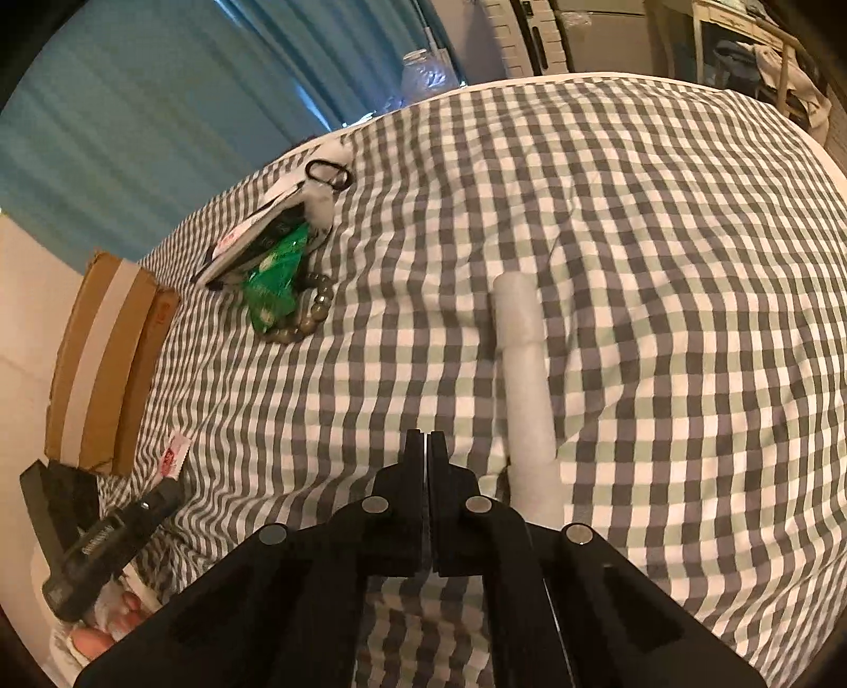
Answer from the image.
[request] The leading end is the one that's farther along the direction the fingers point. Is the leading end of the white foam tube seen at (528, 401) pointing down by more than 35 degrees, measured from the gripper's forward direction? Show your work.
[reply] Ends: upper (508, 272); lower (537, 531)
Axis, lower to upper (right, down, forward): [-0.04, -0.93, 0.36]
Fingers: [0.00, -0.23, 0.97]
Result: Nope.
